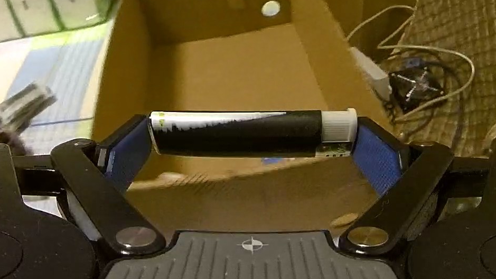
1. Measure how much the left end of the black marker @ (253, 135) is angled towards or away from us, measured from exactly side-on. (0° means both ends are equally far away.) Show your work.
Ends: left (149, 132); right (357, 132)
Axis, right to left (right, down, forward): x=-1.00, y=0.00, z=0.03
Result: away by 1°
